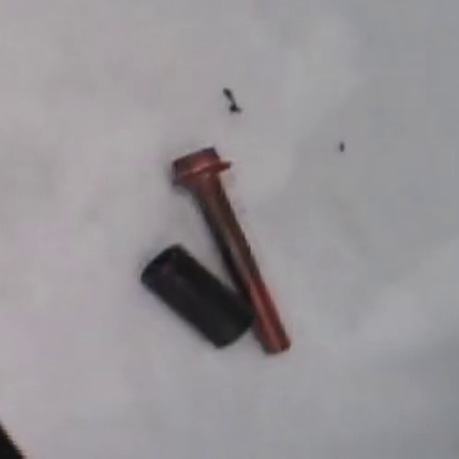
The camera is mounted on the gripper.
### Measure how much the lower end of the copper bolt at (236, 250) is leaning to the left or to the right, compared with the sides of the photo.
25 degrees to the right

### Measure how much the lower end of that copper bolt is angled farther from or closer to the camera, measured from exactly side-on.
7 degrees farther from the camera

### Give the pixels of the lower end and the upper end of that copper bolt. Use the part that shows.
(282, 351) and (191, 154)

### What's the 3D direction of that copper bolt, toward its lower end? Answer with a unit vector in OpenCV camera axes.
x=0.39, y=0.92, z=0.09

